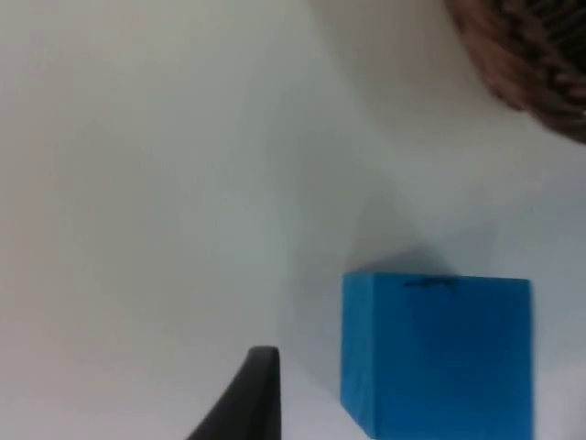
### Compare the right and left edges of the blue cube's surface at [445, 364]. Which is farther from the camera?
right

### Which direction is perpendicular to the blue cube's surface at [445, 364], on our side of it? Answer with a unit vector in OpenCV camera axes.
(0.07, -0.16, -0.98)

